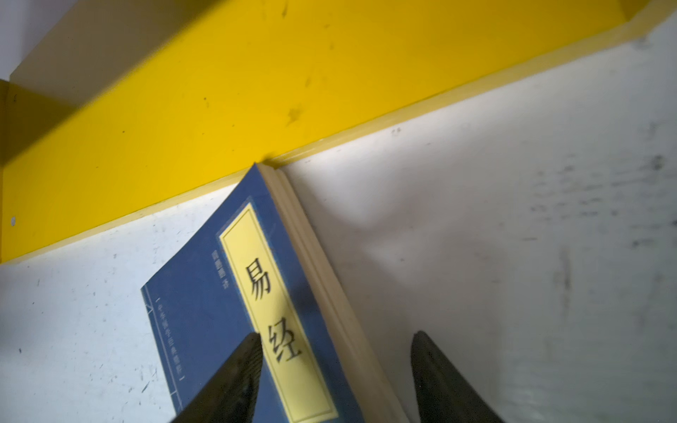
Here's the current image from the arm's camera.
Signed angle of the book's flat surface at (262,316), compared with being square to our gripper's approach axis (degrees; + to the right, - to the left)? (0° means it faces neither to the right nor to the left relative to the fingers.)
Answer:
-32
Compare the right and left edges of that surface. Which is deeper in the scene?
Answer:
the left edge
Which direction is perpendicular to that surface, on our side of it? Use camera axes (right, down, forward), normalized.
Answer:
[-0.47, -0.02, -0.88]
